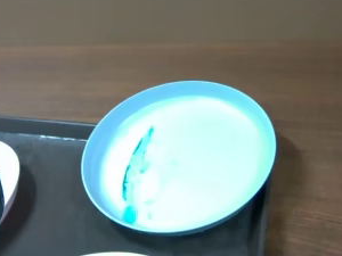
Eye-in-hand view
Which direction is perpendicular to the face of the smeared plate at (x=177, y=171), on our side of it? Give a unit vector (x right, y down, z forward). [-0.16, -0.70, -0.70]
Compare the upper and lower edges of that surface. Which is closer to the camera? The lower edge.
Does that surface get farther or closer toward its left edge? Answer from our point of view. Farther.
